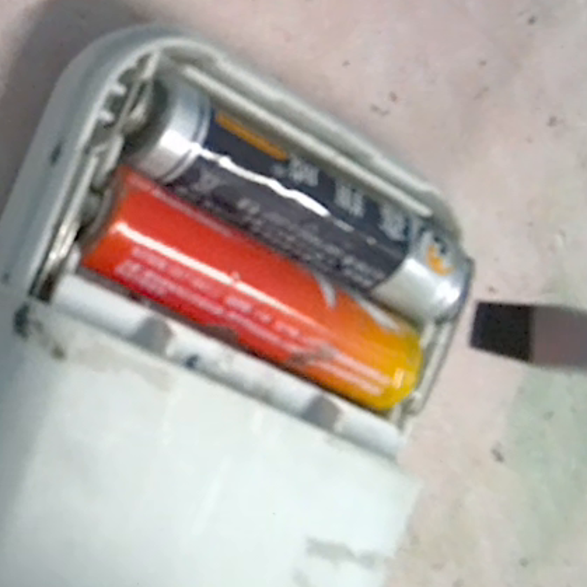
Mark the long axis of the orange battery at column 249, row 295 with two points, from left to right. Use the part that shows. column 100, row 214 and column 415, row 384
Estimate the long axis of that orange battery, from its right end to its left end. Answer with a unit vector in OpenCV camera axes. x=-0.72, y=-0.38, z=-0.58
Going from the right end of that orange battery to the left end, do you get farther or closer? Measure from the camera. closer
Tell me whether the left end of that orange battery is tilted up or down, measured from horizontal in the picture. up
